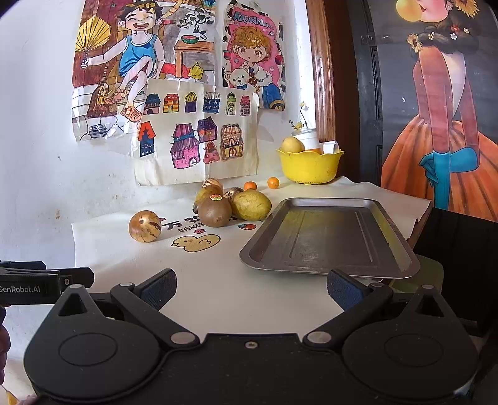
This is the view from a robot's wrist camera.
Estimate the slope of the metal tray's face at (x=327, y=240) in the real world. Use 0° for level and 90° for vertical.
2 deg.
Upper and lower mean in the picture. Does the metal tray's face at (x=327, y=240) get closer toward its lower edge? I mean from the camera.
Yes.
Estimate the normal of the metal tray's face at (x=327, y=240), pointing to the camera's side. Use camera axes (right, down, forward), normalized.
[-0.07, -0.96, -0.27]
